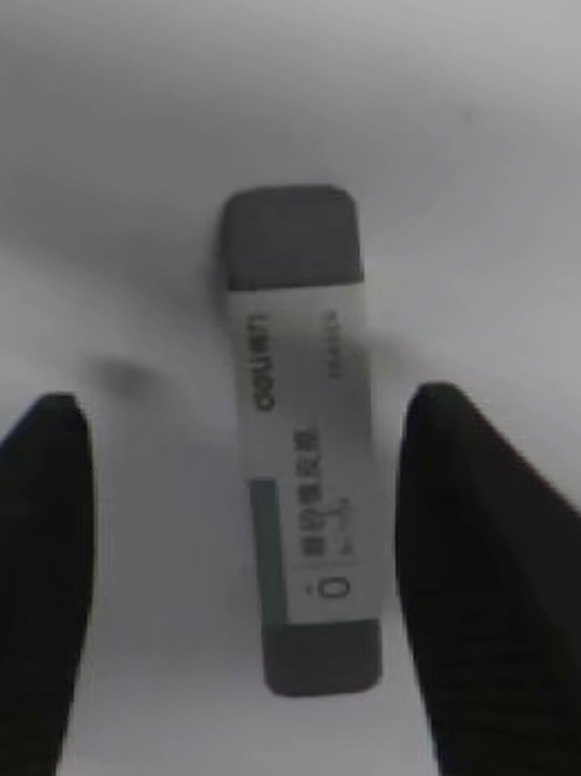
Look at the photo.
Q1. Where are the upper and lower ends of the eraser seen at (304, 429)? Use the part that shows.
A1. (282, 187) and (328, 694)

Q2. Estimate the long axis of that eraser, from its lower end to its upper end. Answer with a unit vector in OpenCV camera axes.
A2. (-0.09, -0.92, -0.38)

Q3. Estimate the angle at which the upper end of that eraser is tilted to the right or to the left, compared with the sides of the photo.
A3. Left by 5°

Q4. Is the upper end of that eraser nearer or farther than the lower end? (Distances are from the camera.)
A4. Nearer

